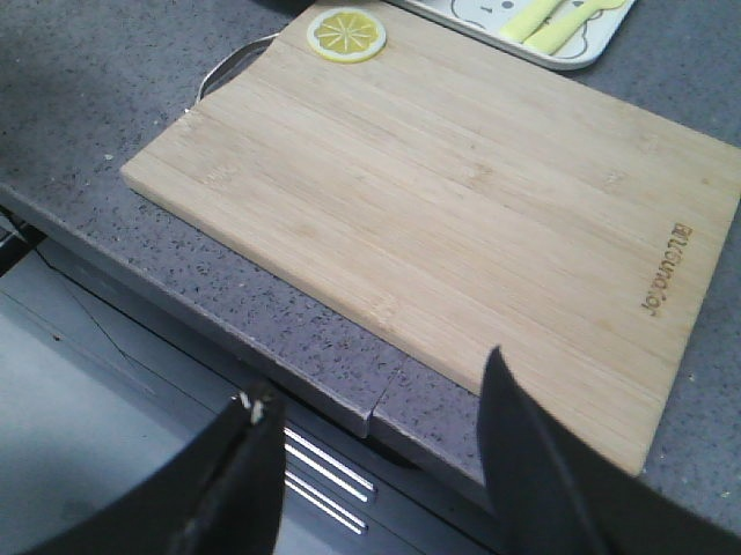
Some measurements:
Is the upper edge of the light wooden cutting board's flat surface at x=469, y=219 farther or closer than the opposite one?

farther

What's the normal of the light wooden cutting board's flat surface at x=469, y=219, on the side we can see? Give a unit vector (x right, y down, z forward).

(0.04, -0.50, -0.87)

